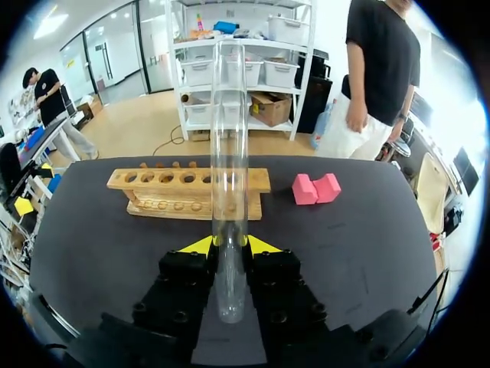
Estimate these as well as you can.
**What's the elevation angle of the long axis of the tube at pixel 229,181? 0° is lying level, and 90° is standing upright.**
39°.

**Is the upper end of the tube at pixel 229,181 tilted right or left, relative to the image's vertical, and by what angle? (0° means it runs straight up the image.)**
1° left.

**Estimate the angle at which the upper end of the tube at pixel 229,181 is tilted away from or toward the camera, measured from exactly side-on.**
1° toward the camera.

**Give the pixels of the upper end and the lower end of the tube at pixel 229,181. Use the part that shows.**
229,40 and 233,323

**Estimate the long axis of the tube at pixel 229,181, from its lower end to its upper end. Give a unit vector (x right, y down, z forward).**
[-0.02, -1.00, -0.02]

